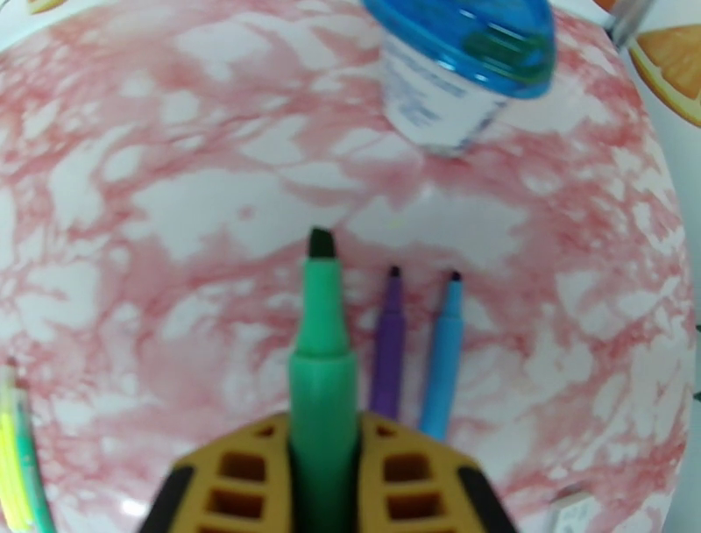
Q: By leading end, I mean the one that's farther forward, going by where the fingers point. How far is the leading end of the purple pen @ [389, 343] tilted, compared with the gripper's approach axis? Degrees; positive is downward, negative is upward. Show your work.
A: Ends: upper [395, 266]; lower [382, 419]
Axis, lower to upper (right, down, forward): x=0.09, y=-0.94, z=0.32
Fingers: x=-0.05, y=-0.49, z=0.87
Result: -42
